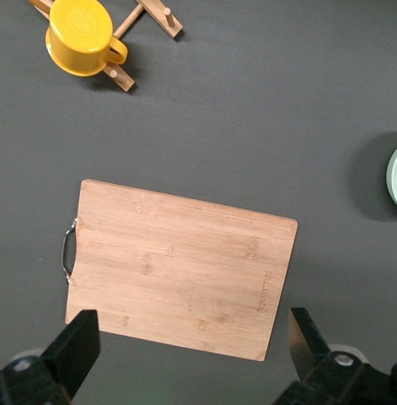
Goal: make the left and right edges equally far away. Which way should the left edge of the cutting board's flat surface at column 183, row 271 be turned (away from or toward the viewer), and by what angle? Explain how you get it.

Normal (right, down, forward): x=-0.07, y=0.17, z=-0.98
Result: Turn it toward the viewer by 7°.

